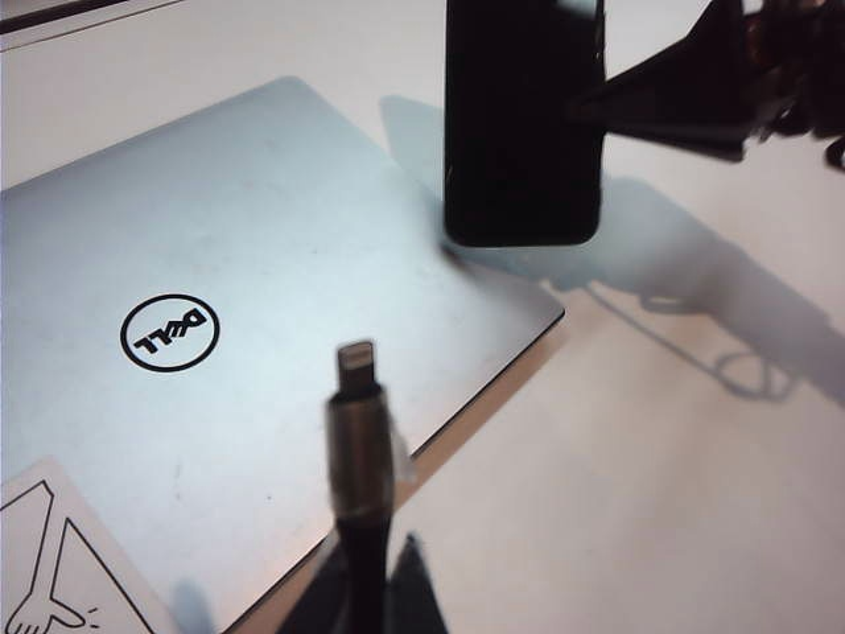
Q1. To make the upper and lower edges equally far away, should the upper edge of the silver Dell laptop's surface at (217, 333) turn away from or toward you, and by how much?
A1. turn it 31 degrees toward me

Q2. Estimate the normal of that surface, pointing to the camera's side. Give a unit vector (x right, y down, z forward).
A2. x=0.20, y=-0.54, z=-0.82

